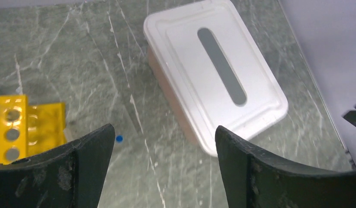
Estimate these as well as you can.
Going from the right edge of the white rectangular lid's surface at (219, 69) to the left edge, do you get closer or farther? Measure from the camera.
closer
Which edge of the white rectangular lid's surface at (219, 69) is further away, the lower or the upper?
the upper edge
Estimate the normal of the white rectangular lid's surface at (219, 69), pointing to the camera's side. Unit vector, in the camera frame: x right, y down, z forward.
(0.28, -0.21, -0.94)
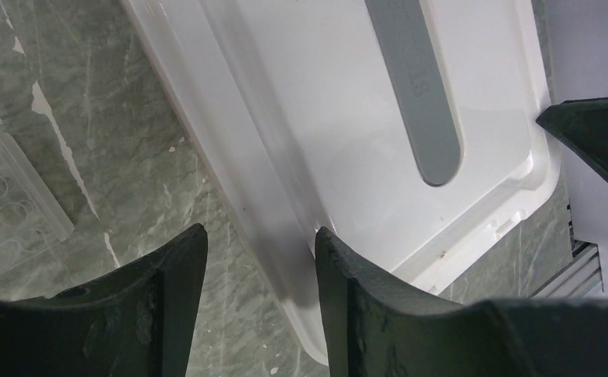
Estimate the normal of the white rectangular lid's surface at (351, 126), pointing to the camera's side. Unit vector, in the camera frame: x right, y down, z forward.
(0.47, 0.07, -0.88)
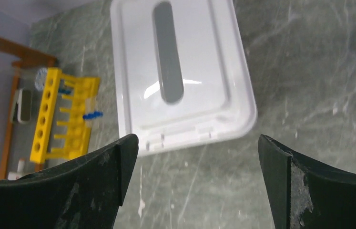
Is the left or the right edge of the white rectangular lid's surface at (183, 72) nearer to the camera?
the right edge
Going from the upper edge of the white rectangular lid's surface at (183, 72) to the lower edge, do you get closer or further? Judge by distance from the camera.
closer
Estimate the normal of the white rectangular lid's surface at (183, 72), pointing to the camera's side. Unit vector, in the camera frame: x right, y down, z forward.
(-0.49, -0.11, -0.87)
